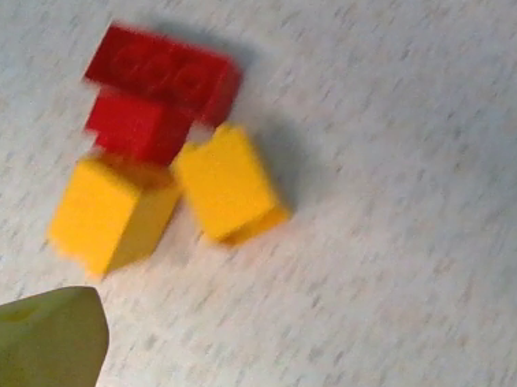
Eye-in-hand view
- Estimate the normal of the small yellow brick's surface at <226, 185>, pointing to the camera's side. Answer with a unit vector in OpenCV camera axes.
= (-0.26, -0.16, -0.95)
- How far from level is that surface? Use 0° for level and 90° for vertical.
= 1 degree
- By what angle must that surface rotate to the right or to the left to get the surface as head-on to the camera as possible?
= turn it 19 degrees to the right
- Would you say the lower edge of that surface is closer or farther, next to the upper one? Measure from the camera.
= closer
